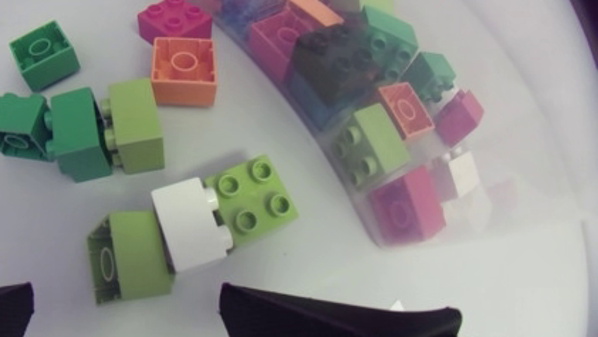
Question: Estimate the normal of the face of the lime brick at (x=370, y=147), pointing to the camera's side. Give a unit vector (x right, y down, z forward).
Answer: (-0.78, 0.44, -0.43)

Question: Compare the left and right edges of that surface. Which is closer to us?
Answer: right

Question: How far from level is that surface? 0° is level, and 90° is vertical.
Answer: 85°

